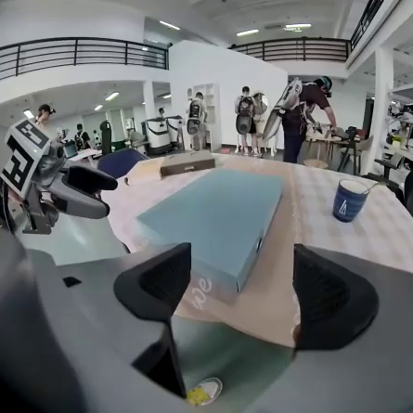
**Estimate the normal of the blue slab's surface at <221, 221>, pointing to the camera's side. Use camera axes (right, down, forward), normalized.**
x=-0.13, y=-0.80, z=-0.59

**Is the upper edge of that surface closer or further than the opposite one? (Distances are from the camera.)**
further

